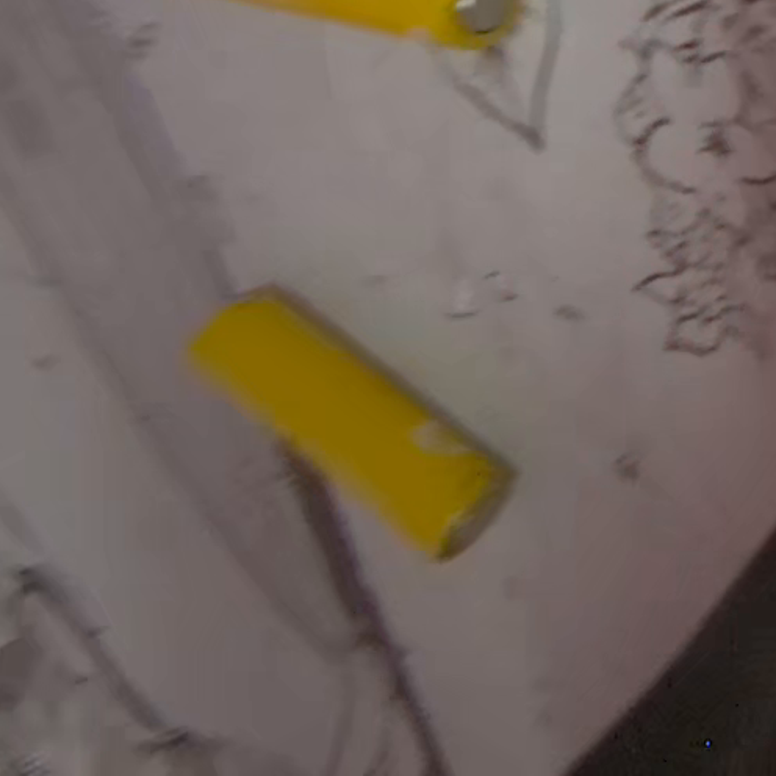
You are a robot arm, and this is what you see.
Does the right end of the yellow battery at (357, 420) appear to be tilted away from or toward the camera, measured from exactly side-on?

Toward the camera

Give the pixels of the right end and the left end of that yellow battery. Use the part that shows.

(482, 529) and (226, 306)

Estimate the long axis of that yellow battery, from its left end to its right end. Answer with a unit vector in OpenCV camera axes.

x=0.65, y=0.63, z=-0.42

